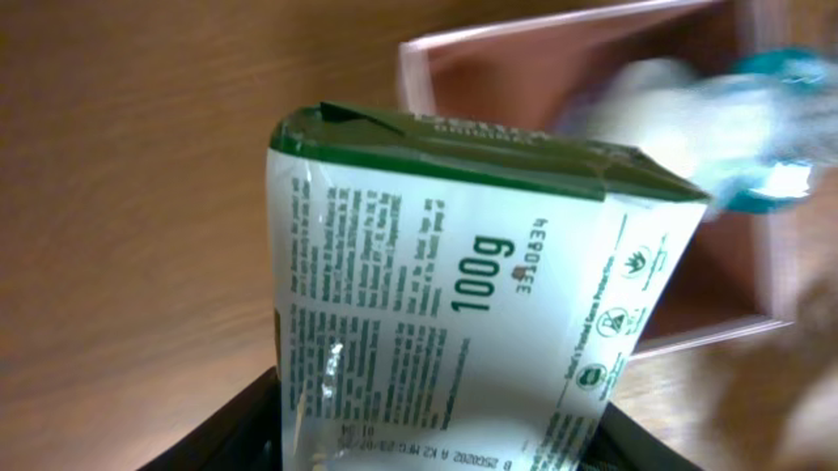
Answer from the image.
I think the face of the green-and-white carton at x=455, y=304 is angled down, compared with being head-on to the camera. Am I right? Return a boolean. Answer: true
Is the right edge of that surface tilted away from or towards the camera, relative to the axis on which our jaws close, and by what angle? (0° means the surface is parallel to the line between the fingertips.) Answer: 2° towards
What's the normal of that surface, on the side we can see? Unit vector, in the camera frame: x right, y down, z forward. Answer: [-0.05, 0.40, -0.92]
